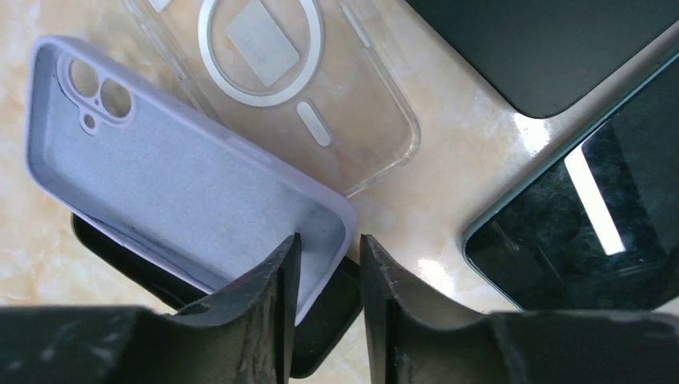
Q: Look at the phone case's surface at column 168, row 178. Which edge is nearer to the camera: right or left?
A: the right edge
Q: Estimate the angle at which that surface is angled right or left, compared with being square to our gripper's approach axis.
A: left by 16°
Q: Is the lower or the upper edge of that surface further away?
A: the lower edge
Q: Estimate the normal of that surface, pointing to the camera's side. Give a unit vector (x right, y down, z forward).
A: x=-0.23, y=0.34, z=-0.91
